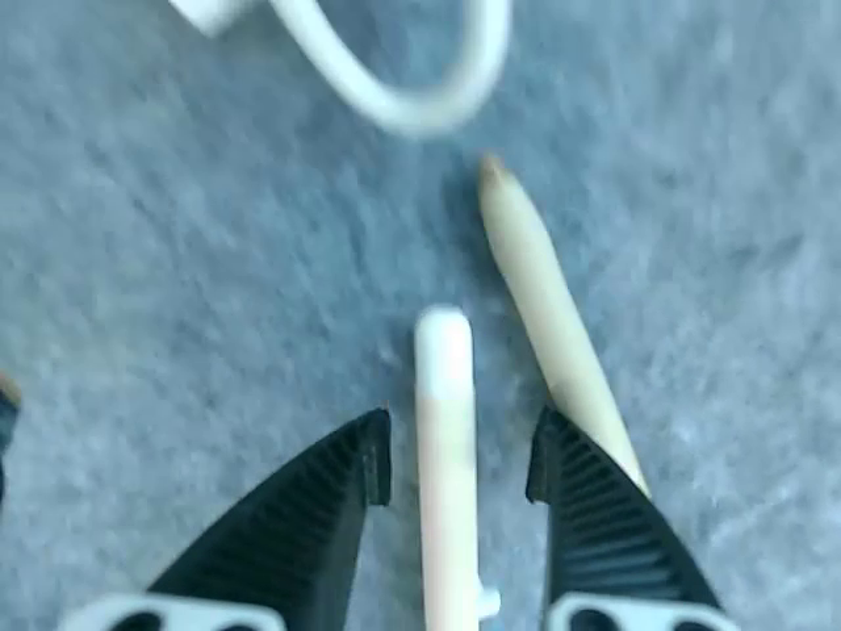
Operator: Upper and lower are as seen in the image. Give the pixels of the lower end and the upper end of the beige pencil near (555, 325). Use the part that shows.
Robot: (634, 502) and (482, 158)
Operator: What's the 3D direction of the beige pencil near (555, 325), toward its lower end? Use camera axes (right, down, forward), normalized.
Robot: [0.43, 0.89, 0.14]
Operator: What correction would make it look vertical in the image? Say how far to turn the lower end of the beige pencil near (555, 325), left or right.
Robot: turn it 24 degrees left
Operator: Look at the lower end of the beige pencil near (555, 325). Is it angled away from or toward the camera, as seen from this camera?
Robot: away
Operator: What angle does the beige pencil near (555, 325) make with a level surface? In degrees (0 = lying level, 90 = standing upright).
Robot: 4 degrees
